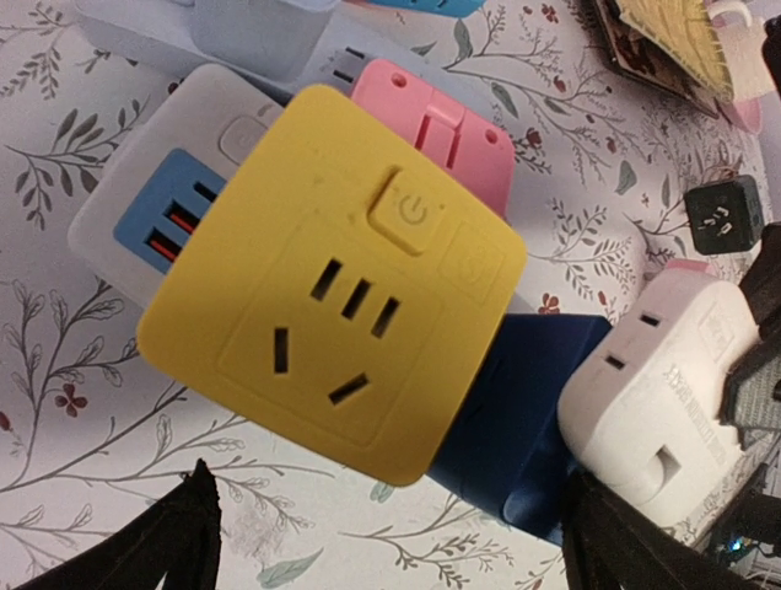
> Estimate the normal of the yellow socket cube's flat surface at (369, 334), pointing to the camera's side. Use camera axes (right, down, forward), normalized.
[0.38, 0.06, -0.92]
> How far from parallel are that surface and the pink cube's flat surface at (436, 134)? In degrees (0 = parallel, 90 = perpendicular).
8°
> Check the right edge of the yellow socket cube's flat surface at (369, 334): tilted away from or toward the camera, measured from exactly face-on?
Away
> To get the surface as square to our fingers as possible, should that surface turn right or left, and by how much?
Turn it 24° left
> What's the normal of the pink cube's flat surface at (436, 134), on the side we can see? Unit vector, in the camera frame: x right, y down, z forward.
[0.45, -0.07, -0.89]
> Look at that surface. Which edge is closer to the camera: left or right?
Left
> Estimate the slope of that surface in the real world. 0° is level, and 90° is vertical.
3°
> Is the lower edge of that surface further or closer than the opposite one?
Closer
